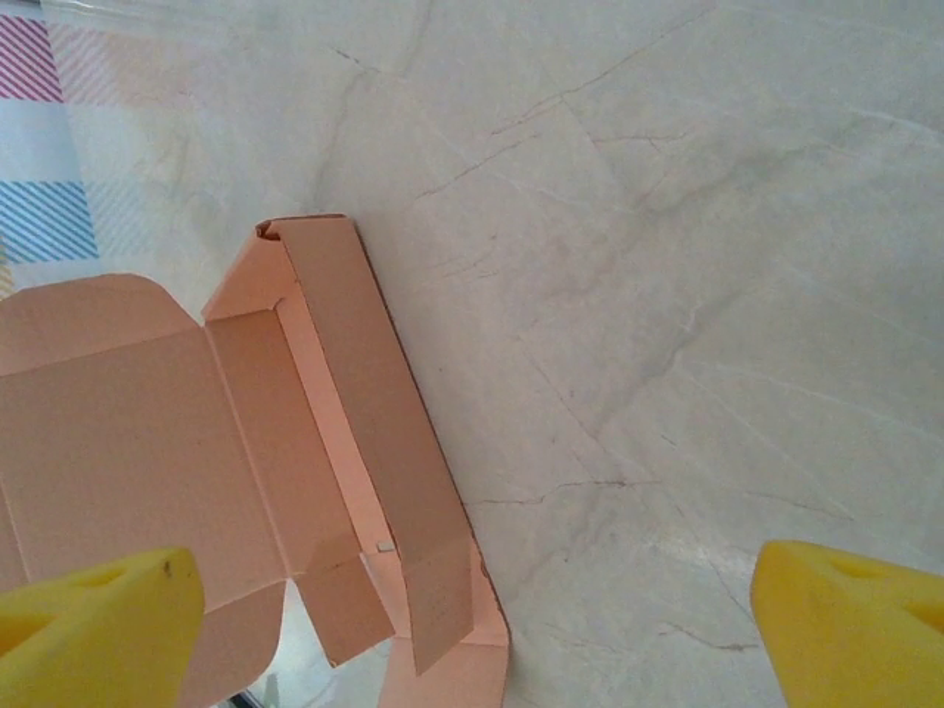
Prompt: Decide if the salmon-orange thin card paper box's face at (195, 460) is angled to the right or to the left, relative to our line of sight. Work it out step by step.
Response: Normal (right, down, forward): [0.57, -0.26, -0.78]
Result: right

